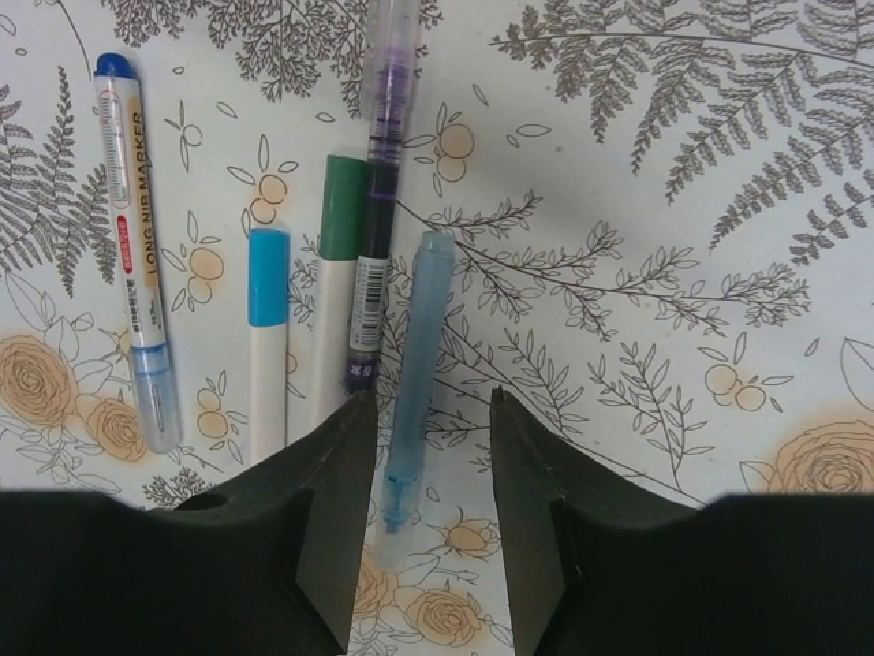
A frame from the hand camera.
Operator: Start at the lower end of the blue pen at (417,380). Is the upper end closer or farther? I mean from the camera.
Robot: Closer.
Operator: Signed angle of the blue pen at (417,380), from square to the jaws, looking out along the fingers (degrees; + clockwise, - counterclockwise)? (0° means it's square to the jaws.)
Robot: 10
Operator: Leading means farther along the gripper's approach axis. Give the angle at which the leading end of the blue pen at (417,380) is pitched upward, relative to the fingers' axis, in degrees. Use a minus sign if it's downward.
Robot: 60
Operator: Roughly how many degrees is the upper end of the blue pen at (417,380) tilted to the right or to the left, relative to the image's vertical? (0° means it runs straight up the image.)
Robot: 9 deg right.
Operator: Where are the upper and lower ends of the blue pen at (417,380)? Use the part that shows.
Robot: (440,232) and (393,535)
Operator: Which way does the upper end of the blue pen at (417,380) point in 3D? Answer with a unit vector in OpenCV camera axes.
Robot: (0.15, -0.93, -0.33)
